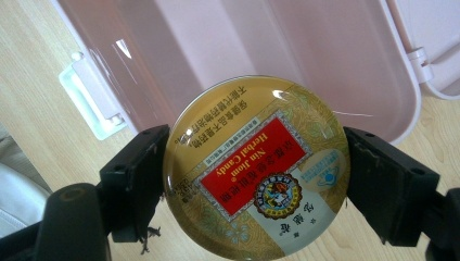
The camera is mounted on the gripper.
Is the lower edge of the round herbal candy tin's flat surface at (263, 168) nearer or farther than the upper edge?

Farther

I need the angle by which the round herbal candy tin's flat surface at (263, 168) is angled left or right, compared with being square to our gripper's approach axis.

Right by 2°

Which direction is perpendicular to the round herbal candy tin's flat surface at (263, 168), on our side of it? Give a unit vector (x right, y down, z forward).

[0.04, 0.09, -1.00]

